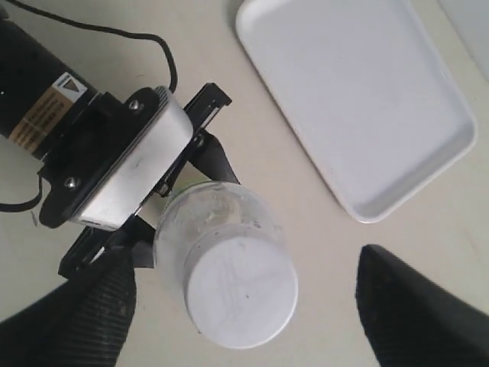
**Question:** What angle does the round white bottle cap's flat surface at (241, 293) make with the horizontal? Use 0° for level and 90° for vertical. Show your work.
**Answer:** Normal (right, down, forward): (0.14, -0.11, -0.98)
Up: (0.25, -0.04, -0.97)
Result: 7°.

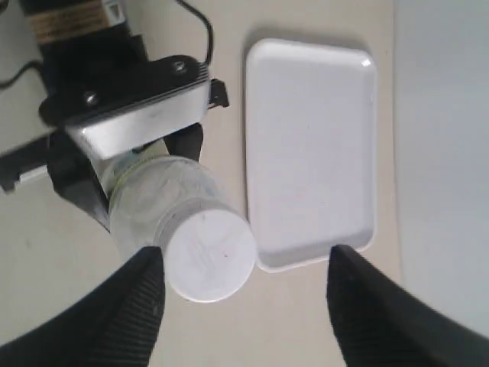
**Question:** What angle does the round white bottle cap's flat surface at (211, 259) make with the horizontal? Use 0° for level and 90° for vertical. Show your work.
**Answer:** Normal (right, down, forward): (0.45, 0.04, -0.89)
Up: (0.48, 0.10, -0.87)
Result: 4°.

